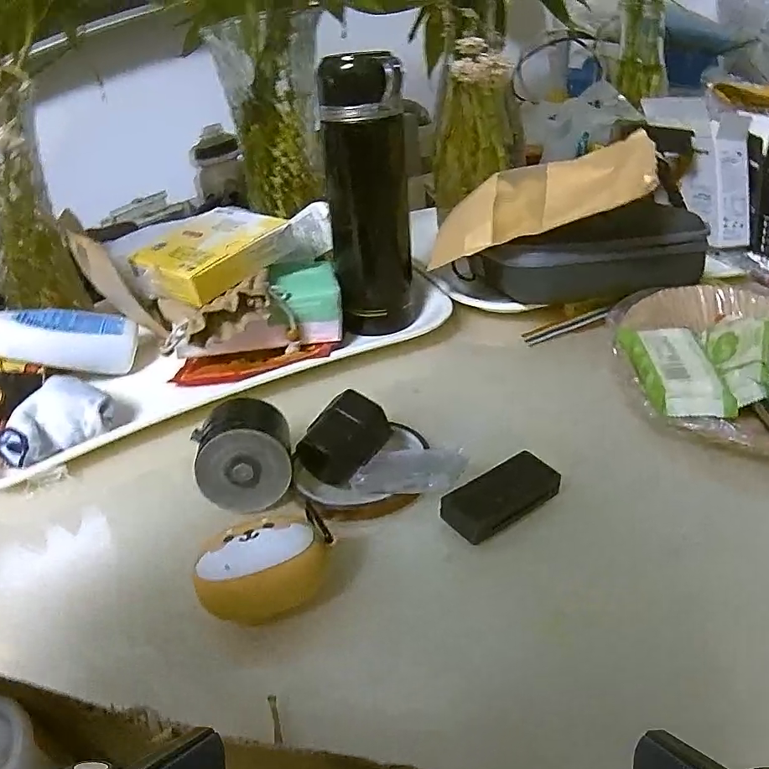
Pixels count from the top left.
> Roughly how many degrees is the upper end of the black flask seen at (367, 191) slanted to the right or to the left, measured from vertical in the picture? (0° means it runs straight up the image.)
5° left.
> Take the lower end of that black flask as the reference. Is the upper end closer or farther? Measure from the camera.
Closer.
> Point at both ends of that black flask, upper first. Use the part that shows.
(355, 51) and (380, 334)
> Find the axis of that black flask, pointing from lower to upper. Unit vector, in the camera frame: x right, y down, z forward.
x=-0.08, y=-0.84, z=-0.53
